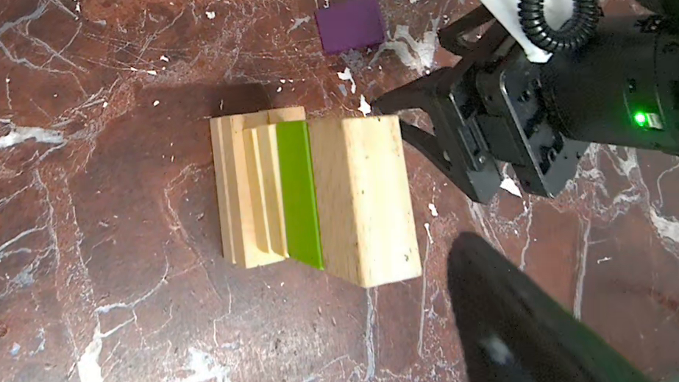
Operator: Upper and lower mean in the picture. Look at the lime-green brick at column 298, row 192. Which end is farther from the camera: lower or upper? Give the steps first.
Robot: Ends: upper column 292, row 121; lower column 305, row 269
Axis, lower to upper (right, down, forward): (-0.07, -0.99, -0.14)
Result: The lower end
